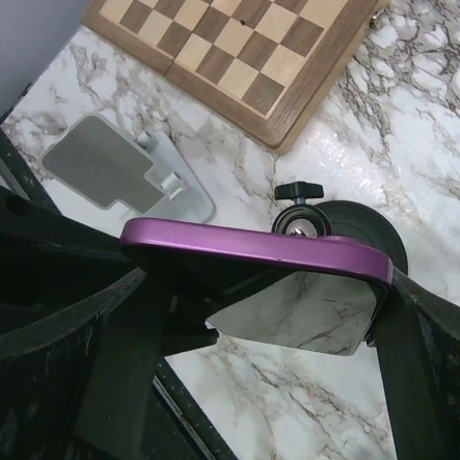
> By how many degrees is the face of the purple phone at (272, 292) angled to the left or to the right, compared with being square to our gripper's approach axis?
7 deg left.
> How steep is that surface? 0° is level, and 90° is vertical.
67 deg.
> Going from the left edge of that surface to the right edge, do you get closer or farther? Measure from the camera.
Closer.
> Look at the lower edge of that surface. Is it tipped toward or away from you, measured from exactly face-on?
Away.
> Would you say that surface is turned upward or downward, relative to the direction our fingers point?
Down.
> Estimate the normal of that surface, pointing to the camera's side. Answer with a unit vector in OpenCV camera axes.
x=-0.17, y=0.89, z=-0.43
